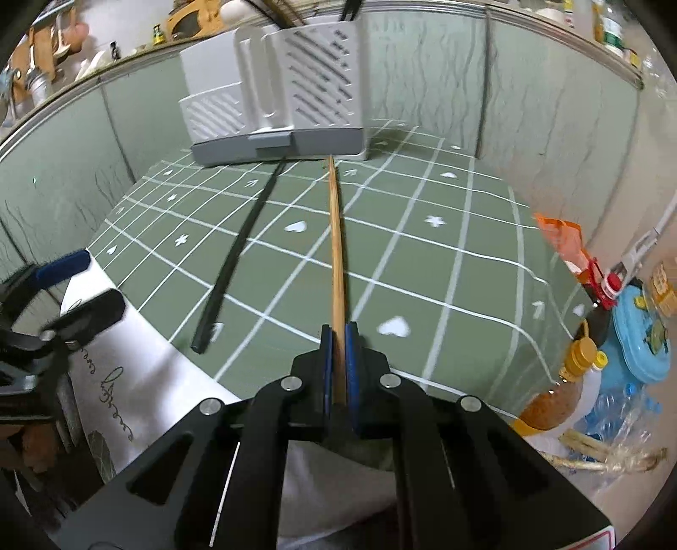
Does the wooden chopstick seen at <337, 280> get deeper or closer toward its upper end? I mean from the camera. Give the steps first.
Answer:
Ends: upper <333, 156>; lower <341, 404>
Axis, lower to upper (right, down, forward): [-0.03, -0.74, 0.67]
Result: Deeper
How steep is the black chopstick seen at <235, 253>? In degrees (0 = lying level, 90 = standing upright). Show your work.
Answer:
Ends: upper <284, 159>; lower <196, 352>
Axis, lower to upper (right, down, forward): [0.08, -0.77, 0.64]
Up: [-0.06, -0.65, -0.76]
Result: 1 deg
